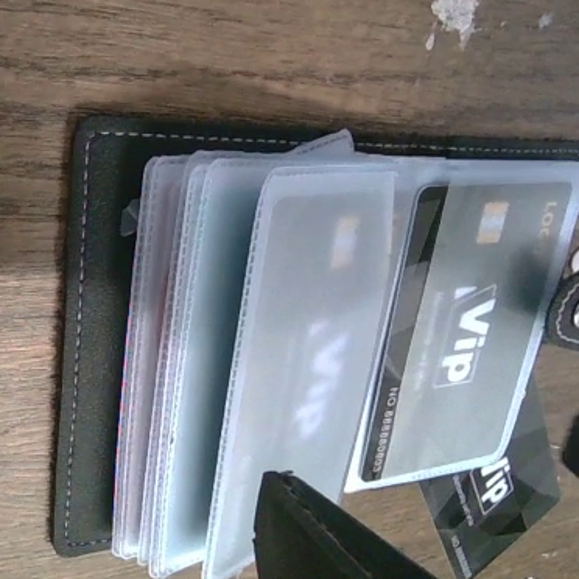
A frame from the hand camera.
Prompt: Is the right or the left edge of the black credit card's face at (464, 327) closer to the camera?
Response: The left edge

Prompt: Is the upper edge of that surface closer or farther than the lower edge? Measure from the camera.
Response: Closer

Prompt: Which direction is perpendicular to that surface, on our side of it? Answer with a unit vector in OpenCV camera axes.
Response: (0.58, 0.31, -0.75)

